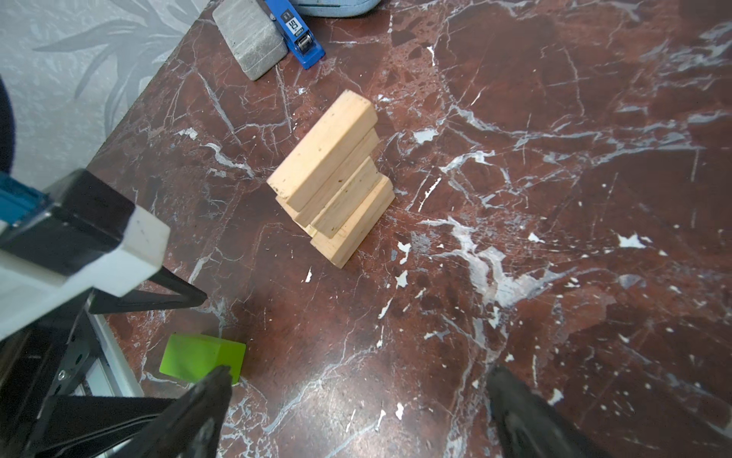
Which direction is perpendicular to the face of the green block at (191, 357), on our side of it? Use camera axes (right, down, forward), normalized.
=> [-0.32, -0.34, -0.89]
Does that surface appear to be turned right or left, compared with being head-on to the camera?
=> left
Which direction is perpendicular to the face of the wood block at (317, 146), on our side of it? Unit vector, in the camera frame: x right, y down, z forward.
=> [-0.31, -0.35, -0.88]
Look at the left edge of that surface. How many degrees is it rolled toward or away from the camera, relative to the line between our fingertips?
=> away by 21°
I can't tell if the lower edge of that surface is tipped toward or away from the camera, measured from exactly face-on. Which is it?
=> toward
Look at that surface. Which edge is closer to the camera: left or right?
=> right
